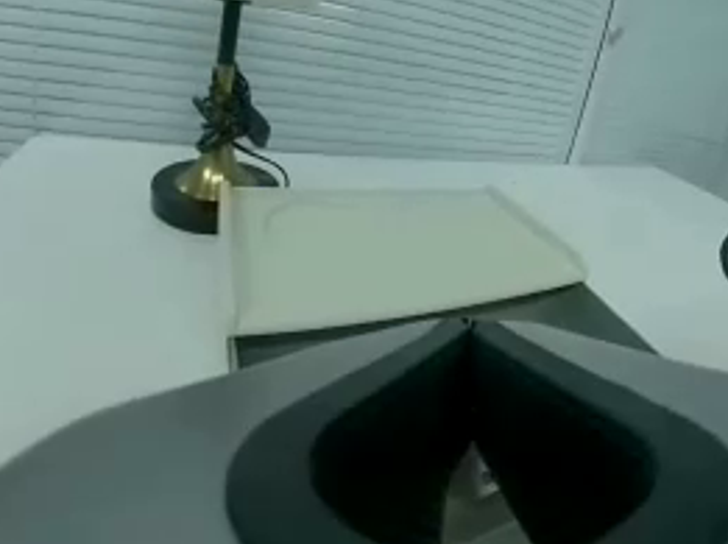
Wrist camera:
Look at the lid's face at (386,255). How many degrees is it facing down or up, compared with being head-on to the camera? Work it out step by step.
Normal (right, down, forward): (0.13, -0.78, -0.62)
Result: 54 degrees up
